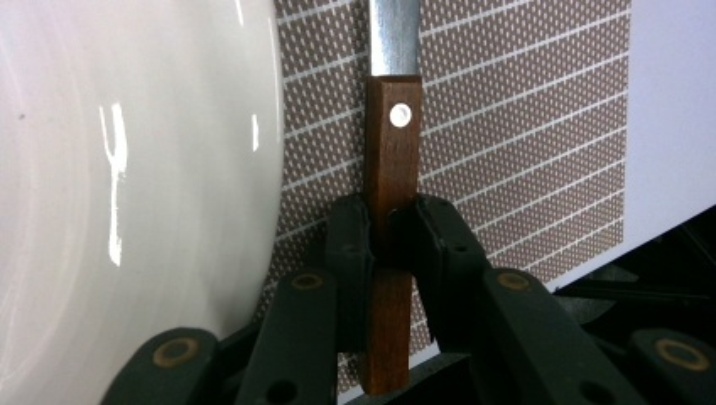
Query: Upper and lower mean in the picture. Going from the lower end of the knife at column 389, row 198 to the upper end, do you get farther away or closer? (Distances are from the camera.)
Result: closer
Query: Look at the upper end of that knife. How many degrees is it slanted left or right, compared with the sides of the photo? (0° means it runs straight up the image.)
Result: 1 deg right
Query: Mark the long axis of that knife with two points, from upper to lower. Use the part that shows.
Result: column 392, row 0 and column 386, row 395
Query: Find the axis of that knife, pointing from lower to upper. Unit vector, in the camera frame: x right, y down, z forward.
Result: (-0.01, -0.96, -0.29)
